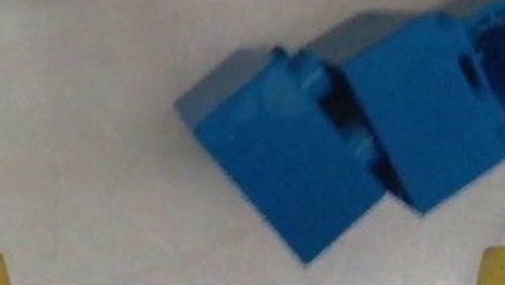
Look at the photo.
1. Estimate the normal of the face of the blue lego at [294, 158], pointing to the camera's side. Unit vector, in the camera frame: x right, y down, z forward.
[0.20, 0.21, -0.96]
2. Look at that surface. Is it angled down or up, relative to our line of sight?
Down.
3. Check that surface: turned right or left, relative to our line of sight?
Right.
